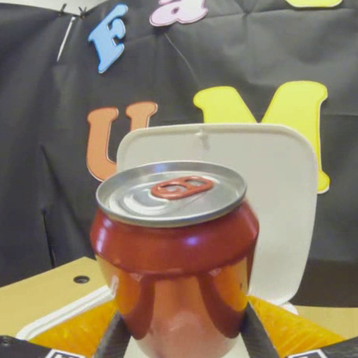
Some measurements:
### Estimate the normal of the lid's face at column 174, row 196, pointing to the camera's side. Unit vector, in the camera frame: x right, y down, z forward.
(-0.06, -0.89, -0.44)

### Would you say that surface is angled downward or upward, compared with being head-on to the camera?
up

